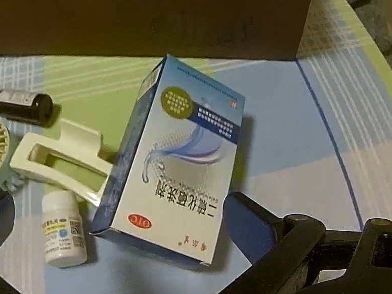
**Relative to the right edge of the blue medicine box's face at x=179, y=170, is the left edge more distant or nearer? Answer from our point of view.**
nearer

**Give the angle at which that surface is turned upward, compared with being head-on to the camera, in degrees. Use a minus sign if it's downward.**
16

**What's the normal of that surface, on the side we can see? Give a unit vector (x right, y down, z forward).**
x=0.51, y=-0.30, z=-0.81

